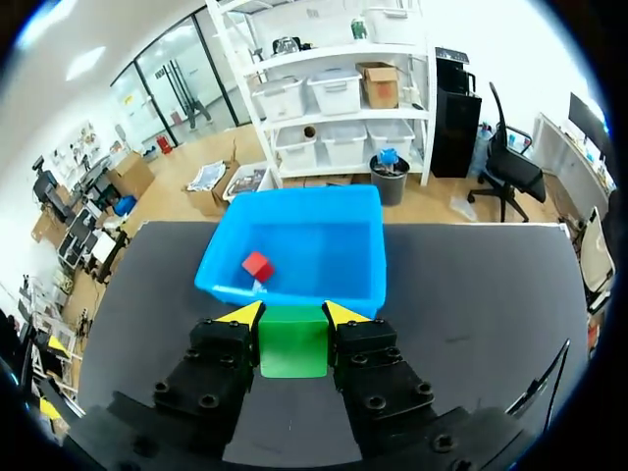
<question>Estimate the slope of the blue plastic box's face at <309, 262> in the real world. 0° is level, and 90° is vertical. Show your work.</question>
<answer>Normal (right, down, forward): x=-0.20, y=-0.59, z=-0.79
Up: x=-0.17, y=-0.61, z=-0.77
Result: 2°.</answer>
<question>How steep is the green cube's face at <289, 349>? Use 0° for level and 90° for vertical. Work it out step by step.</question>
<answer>Normal (right, down, forward): x=0.06, y=-0.12, z=-0.99
Up: x=-0.17, y=-0.61, z=-0.77
Result: 34°.</answer>
